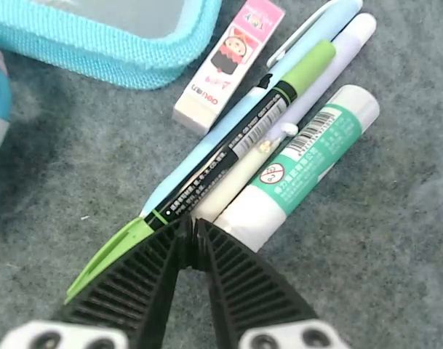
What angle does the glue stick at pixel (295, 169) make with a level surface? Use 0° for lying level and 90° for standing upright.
1 degree.
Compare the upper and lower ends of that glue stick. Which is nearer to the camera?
The lower end.
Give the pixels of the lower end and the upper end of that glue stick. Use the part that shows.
(231, 241) and (366, 90)
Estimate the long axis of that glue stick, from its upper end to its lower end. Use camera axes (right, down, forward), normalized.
(-0.68, 0.72, -0.18)
